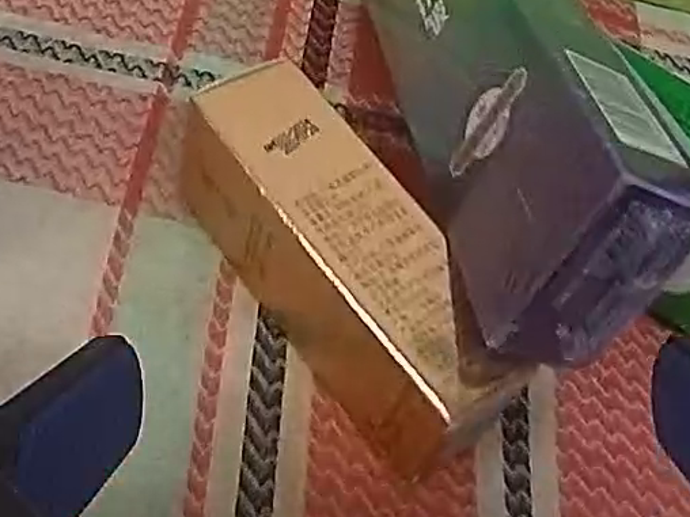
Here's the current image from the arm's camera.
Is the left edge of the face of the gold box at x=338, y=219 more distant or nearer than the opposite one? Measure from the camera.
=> nearer
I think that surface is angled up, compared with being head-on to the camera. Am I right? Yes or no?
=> yes
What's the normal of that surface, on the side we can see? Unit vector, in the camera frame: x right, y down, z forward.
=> [0.18, -0.51, -0.84]
